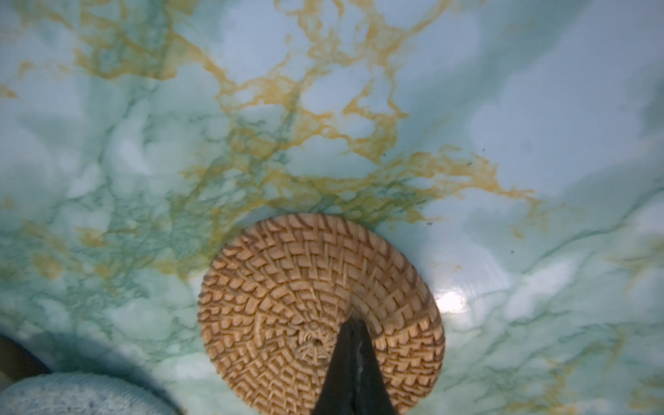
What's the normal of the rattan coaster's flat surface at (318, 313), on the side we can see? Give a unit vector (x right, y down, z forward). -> x=-0.18, y=0.24, z=-0.95
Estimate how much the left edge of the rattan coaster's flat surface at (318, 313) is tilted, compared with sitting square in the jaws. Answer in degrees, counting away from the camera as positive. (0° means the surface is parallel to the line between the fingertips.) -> 7
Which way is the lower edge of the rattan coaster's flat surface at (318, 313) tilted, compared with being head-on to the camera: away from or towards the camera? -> Away.
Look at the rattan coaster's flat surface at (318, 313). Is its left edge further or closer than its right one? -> Further.
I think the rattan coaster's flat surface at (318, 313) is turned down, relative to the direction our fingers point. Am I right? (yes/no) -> No.
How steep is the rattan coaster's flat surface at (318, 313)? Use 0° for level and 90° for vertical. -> 3 degrees.
